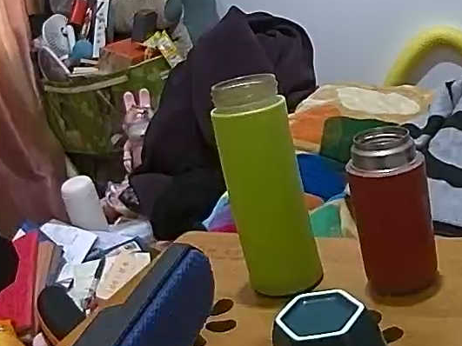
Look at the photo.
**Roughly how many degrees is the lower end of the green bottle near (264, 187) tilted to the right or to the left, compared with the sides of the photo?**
14 deg right

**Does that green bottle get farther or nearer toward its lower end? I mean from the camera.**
farther

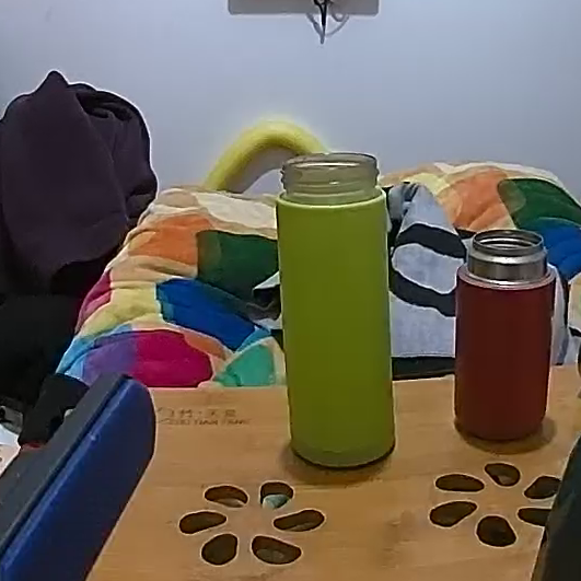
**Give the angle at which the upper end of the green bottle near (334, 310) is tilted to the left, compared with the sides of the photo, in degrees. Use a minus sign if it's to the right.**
2

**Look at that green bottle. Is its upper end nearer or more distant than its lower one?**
nearer

